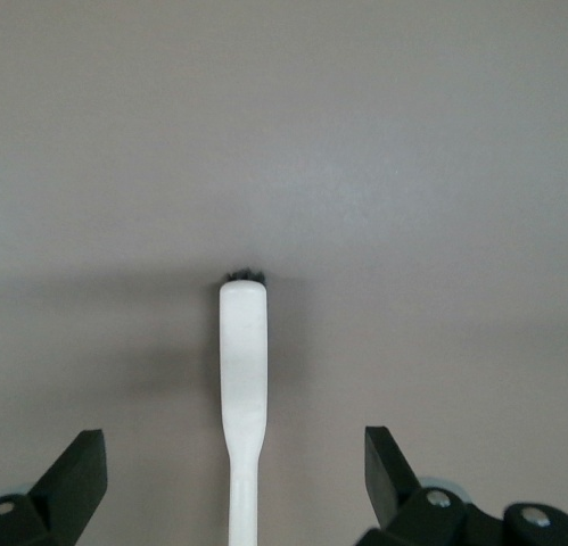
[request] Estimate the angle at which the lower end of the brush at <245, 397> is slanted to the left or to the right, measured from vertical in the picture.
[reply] 0 deg
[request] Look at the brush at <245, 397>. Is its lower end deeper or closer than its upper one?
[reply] deeper
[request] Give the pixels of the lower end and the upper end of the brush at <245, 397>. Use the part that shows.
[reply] <245, 545> and <245, 270>
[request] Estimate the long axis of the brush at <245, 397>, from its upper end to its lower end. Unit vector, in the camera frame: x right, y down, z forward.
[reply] (-0.01, 1.00, 0.08)
